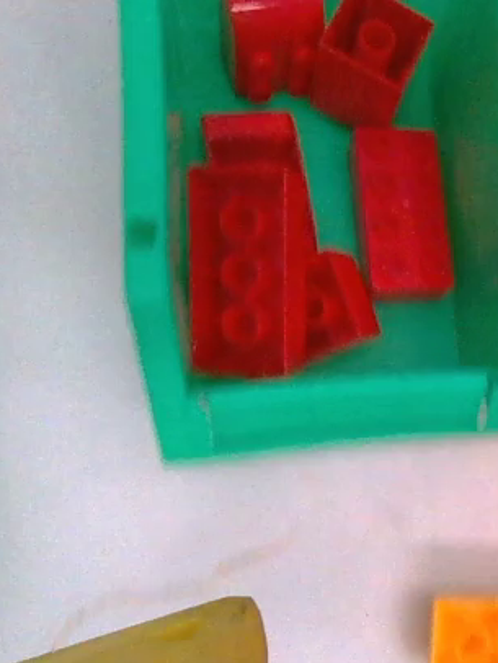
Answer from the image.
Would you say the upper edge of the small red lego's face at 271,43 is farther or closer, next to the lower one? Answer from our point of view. closer
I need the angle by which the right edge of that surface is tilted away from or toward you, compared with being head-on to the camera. 11 deg away from me
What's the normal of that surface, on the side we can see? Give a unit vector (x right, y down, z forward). [0.17, 0.88, -0.45]
